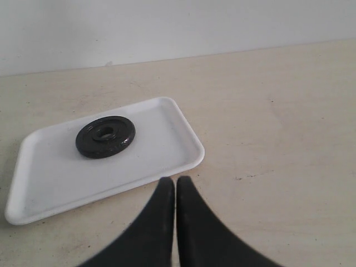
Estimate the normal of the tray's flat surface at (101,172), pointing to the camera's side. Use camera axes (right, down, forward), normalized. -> [-0.12, -0.77, -0.63]
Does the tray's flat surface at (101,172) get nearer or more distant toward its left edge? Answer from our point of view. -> More distant
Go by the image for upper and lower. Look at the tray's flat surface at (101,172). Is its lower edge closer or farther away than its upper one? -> Closer
